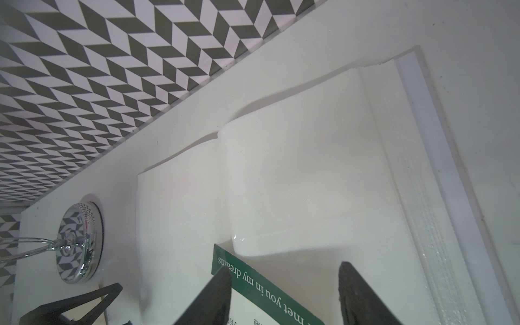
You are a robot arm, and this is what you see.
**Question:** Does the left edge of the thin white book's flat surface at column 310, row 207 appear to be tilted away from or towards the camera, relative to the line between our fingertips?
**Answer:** Away.

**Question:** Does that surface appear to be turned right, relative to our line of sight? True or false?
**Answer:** False.

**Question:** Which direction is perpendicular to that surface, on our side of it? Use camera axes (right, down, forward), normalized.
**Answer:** (-0.46, -0.18, -0.87)

